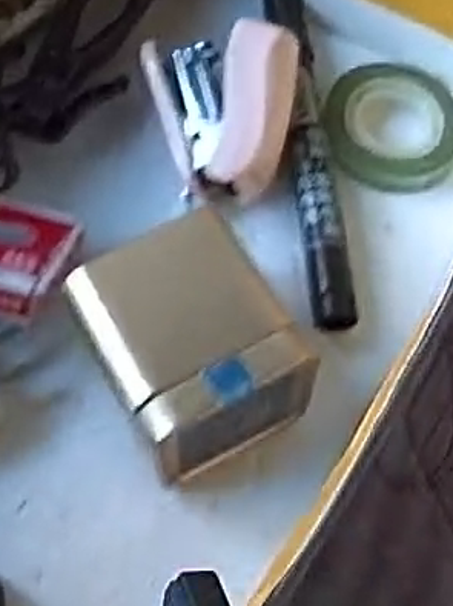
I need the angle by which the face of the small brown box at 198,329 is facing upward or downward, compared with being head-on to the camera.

24 degrees upward

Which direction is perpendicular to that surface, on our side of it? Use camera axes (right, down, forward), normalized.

(-0.02, -0.44, -0.90)

